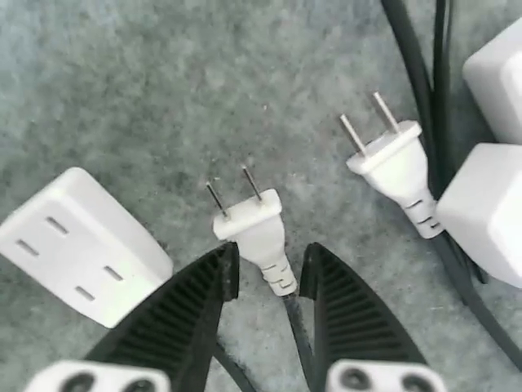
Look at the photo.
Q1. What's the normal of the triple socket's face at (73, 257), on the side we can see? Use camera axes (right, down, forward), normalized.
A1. (0.11, 0.36, -0.93)

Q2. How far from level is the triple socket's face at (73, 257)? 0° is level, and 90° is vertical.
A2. 6 deg

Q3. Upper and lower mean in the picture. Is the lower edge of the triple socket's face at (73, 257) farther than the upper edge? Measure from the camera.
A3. yes

